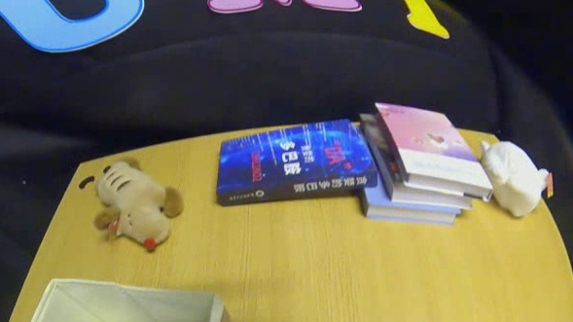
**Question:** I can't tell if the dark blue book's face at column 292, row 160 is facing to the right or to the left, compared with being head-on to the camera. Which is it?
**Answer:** To the left.

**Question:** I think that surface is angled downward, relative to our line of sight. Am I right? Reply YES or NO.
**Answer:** NO

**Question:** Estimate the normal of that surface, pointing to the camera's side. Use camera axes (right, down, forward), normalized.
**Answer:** x=-0.22, y=-0.76, z=-0.61

